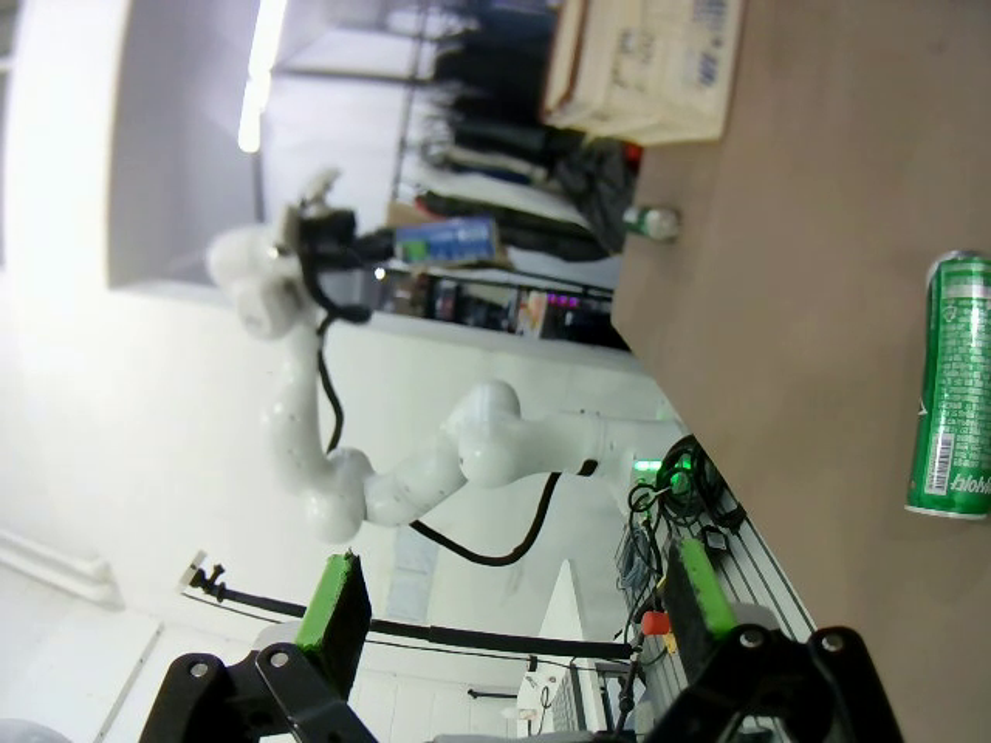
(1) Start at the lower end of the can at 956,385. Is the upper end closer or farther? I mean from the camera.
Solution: farther
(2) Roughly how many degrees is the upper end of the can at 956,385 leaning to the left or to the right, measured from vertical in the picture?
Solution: 3 deg to the right
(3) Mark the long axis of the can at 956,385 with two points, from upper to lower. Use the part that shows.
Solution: 955,253 and 942,516
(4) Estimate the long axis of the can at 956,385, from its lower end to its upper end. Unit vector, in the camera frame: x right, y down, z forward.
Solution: [0.15, -0.98, 0.09]
